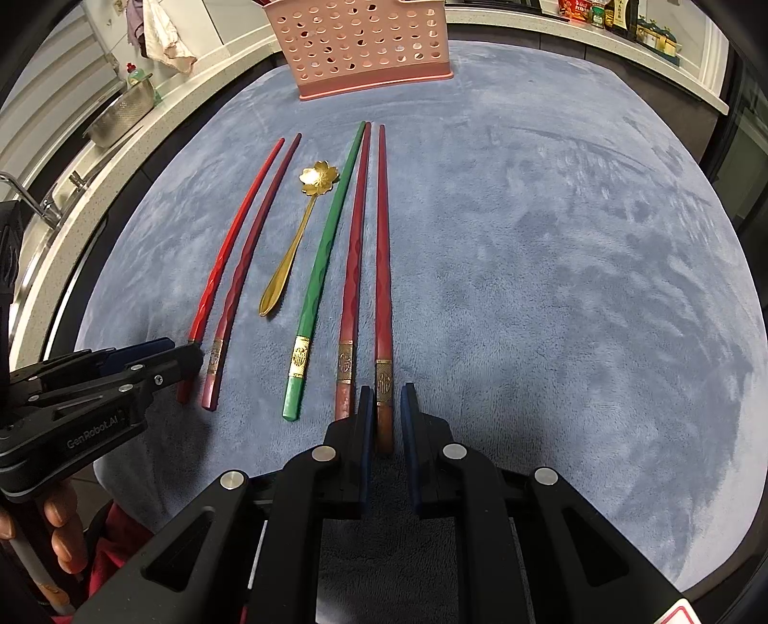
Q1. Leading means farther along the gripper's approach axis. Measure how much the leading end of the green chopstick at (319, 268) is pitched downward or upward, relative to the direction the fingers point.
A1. up by 51 degrees

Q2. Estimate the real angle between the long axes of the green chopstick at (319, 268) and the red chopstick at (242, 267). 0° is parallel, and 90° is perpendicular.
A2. 2 degrees

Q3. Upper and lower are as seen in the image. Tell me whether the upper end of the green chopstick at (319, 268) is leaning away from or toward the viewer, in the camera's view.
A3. away

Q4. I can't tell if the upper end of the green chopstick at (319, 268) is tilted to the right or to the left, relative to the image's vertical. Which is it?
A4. right

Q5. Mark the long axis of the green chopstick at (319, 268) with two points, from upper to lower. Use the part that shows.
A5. (365, 121) and (288, 420)

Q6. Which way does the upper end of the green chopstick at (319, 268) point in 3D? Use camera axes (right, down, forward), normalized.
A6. (0.11, -0.90, 0.43)

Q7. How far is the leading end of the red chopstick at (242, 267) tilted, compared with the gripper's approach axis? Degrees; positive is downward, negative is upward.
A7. -52

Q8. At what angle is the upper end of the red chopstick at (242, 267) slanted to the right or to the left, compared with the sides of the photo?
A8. right by 18 degrees

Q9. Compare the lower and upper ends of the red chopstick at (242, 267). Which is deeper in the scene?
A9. upper

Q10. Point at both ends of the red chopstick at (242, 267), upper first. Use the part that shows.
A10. (300, 133) and (208, 410)

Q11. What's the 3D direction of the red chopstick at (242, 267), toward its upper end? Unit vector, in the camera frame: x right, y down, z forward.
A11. (0.07, -0.90, 0.42)

